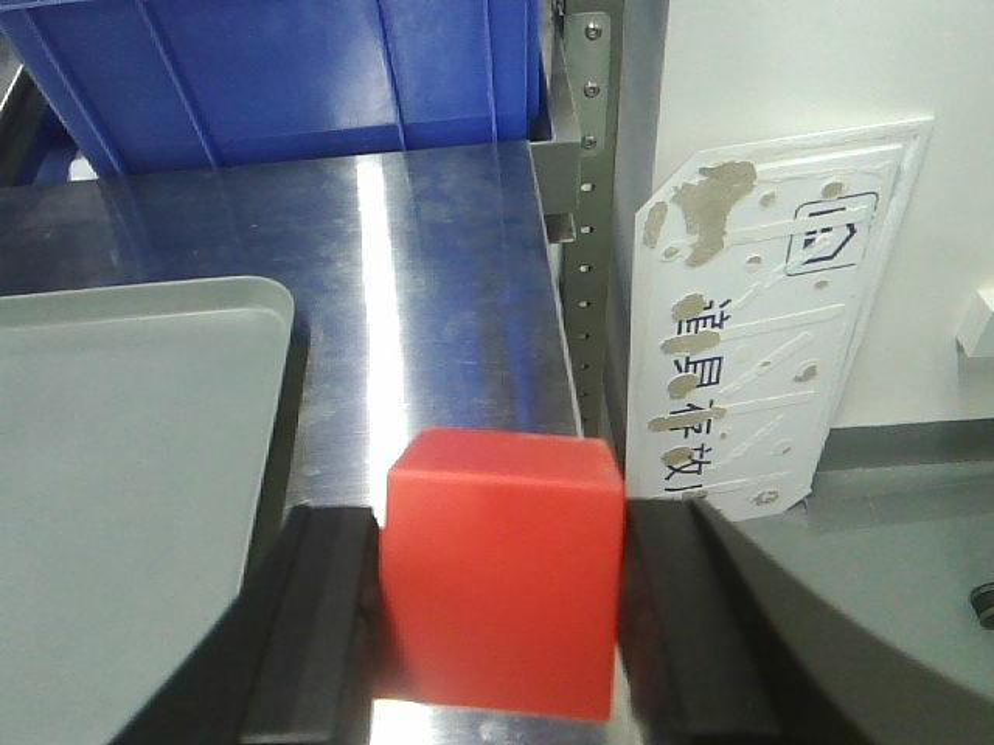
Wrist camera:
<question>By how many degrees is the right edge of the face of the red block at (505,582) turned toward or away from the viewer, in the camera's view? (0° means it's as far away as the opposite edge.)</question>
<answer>3 degrees toward</answer>
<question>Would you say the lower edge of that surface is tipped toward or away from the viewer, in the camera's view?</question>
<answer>Away</answer>
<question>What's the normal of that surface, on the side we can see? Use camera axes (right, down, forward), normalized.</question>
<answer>(-0.06, 0.14, -0.99)</answer>
